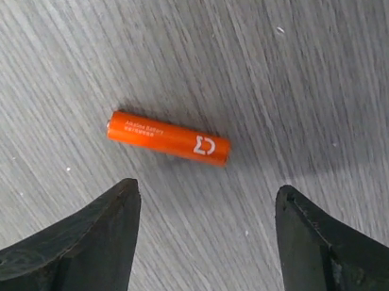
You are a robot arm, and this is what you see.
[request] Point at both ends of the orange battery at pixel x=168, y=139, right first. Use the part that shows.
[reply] x=228, y=154 and x=107, y=124
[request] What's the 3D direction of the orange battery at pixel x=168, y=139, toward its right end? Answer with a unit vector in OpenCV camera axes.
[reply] x=0.97, y=0.24, z=0.05
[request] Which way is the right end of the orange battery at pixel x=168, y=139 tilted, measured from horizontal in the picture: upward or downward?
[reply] Down.
